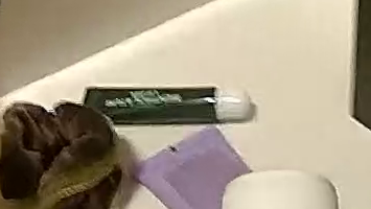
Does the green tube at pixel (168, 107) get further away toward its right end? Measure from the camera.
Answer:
No
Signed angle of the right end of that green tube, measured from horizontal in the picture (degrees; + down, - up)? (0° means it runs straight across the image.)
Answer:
0
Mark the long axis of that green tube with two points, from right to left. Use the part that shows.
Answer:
(253, 107) and (83, 106)
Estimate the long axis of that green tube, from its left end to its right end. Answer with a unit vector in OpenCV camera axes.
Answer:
[0.99, 0.01, -0.16]
